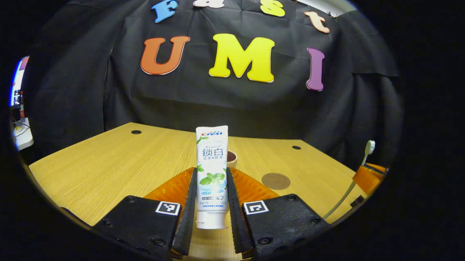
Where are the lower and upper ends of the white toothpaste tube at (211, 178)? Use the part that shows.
(212, 229) and (211, 125)
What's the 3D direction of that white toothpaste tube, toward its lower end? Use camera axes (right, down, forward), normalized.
[0.09, 0.89, -0.45]
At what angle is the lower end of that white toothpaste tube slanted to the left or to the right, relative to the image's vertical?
To the right by 1 deg
